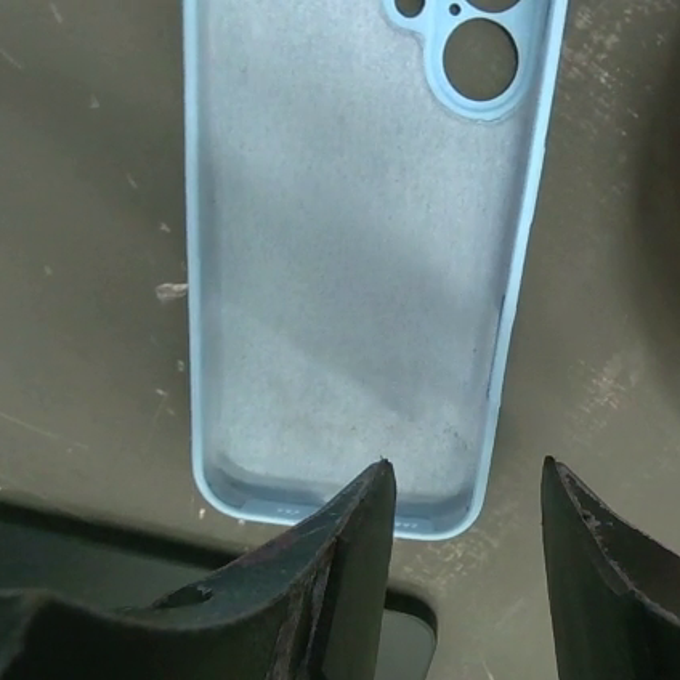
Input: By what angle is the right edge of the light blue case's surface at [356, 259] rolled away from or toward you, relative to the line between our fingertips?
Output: Away by 2 deg
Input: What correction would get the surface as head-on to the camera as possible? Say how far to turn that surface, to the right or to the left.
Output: Turn it right by 8 deg
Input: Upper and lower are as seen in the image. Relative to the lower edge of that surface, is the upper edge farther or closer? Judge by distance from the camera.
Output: Closer
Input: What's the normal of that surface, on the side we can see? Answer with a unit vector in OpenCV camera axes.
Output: (-0.16, 0.31, -0.94)
